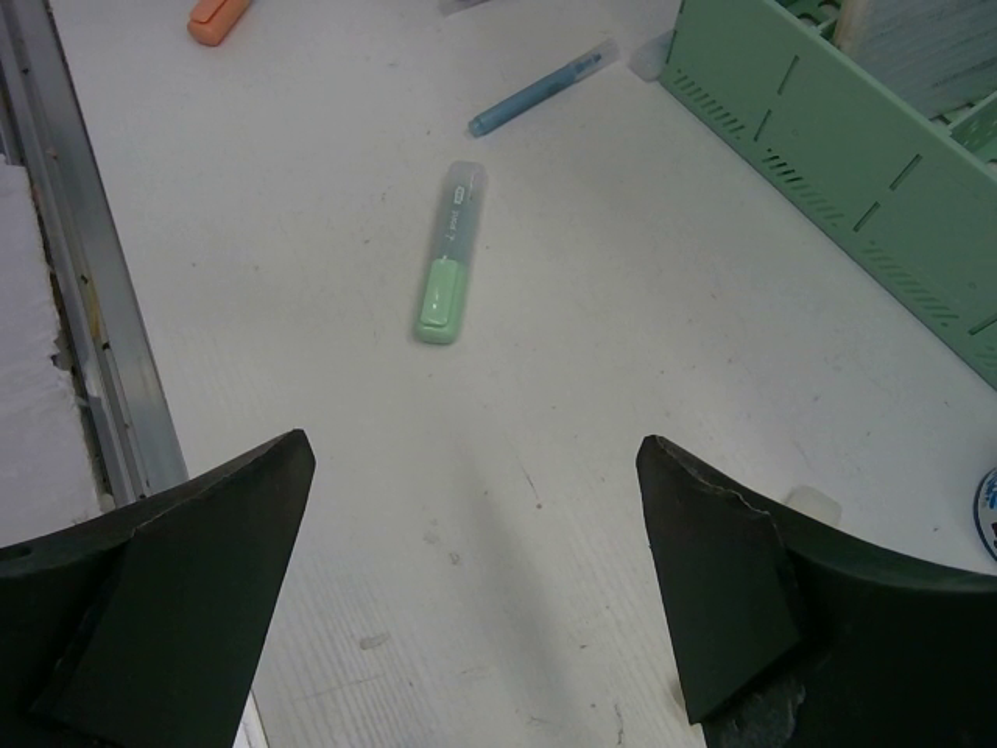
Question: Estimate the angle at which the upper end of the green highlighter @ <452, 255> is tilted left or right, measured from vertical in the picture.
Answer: right by 10 degrees

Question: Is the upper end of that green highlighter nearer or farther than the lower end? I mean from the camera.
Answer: farther

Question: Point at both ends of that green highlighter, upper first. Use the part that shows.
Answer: <468, 161> and <437, 344>

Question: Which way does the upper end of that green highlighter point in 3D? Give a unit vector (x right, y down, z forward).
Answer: [0.10, -0.88, 0.45]

